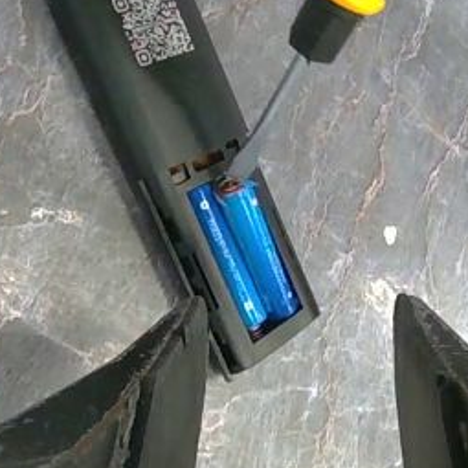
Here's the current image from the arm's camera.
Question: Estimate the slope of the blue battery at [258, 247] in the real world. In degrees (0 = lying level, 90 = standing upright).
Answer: 6°.

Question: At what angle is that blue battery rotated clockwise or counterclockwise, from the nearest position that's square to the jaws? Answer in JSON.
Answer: {"direction": "counterclockwise", "degrees": 23}

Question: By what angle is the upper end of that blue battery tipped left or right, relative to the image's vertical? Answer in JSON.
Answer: {"direction": "left", "degrees": 23}

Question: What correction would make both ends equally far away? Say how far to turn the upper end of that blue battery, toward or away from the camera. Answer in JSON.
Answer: {"turn": "away", "degrees": 17}

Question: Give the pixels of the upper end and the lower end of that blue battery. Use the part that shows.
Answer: [229, 176] and [288, 317]

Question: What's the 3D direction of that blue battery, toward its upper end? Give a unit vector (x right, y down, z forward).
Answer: x=-0.38, y=-0.89, z=-0.26

